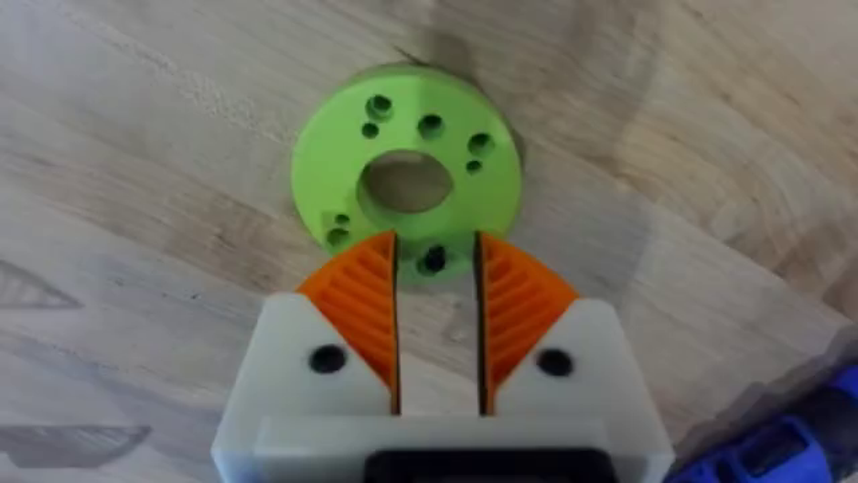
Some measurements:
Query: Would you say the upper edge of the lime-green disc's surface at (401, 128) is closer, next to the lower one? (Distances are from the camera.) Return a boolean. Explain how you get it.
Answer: Normal (right, down, forward): x=-0.02, y=0.54, z=-0.84
Result: True
